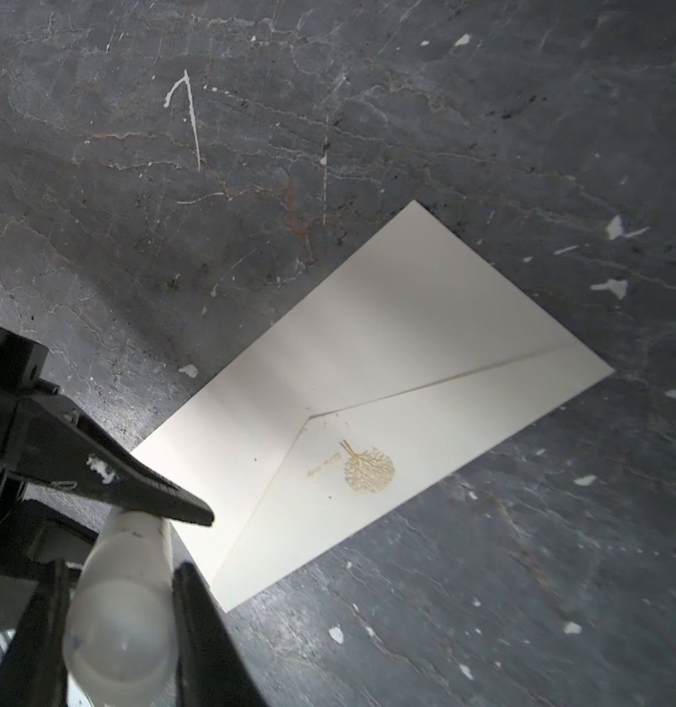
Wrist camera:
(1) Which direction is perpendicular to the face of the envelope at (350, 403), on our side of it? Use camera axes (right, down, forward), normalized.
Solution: [0.00, -0.06, -1.00]
